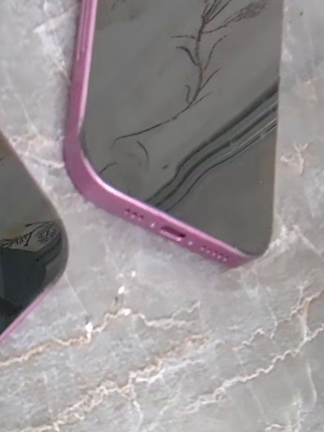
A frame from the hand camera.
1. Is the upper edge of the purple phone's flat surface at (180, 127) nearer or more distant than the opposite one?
More distant.
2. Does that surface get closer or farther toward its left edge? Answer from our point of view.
Closer.
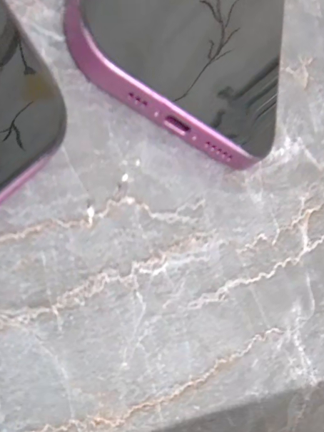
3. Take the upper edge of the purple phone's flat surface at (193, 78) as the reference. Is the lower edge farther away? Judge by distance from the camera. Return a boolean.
False
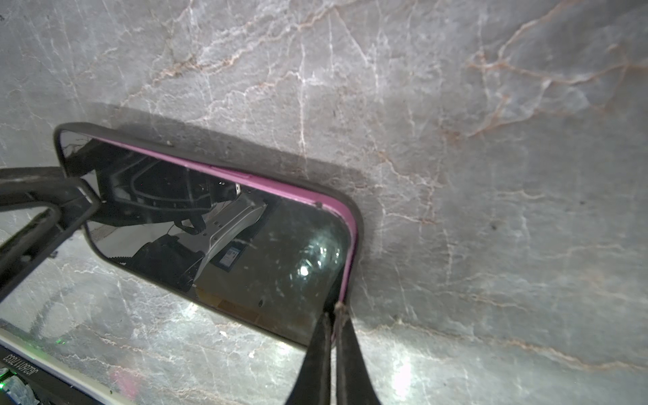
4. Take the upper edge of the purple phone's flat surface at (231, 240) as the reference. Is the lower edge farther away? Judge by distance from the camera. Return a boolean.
True
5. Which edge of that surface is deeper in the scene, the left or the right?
Left.
